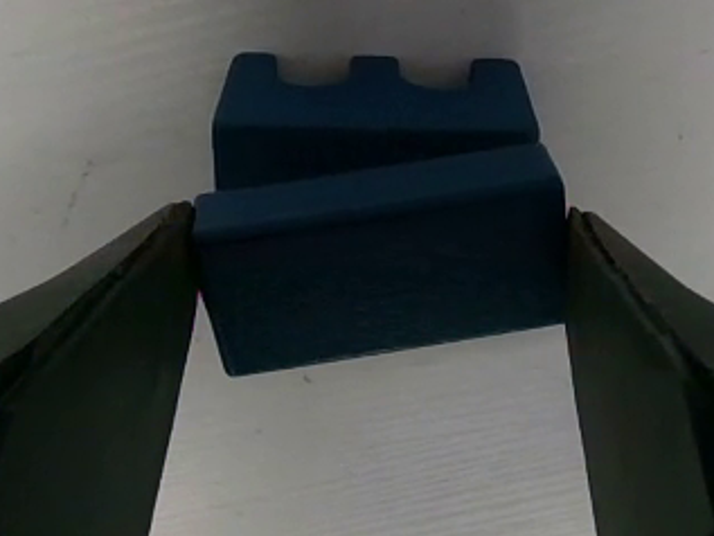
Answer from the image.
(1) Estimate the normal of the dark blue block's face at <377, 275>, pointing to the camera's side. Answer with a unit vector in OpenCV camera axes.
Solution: [0.03, 0.55, -0.83]
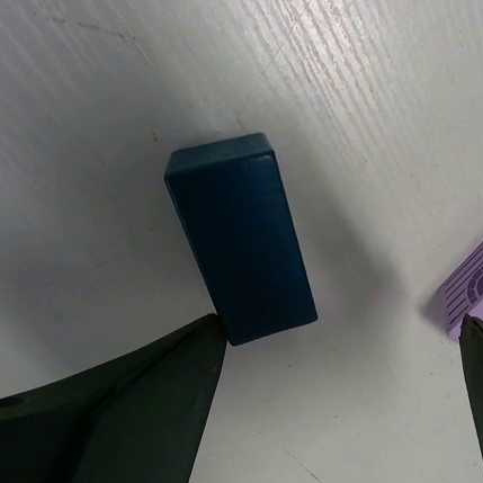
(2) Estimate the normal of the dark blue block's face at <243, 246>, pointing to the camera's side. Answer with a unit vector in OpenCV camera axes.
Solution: [0.04, 0.40, -0.92]
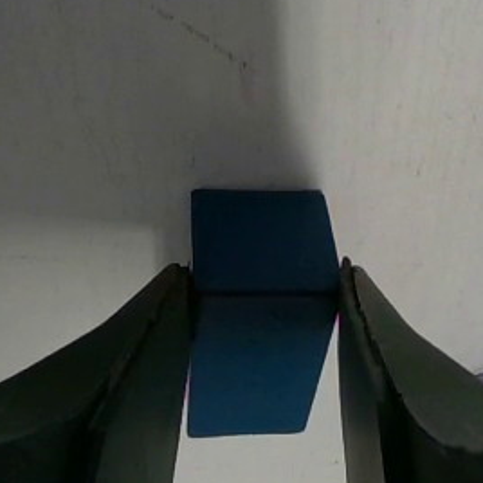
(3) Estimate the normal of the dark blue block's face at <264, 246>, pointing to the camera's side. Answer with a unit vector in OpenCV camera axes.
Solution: [0.08, -0.62, -0.78]
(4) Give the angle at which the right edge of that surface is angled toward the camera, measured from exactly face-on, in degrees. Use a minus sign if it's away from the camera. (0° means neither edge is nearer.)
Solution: -8
